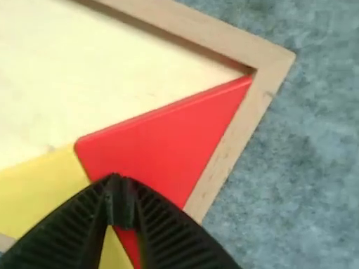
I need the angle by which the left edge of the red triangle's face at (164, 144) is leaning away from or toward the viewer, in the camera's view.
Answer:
Toward by 1°.
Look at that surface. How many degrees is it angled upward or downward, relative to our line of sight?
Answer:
Down by 20°.
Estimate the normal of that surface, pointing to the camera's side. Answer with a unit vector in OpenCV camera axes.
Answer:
(0.06, 0.32, -0.95)
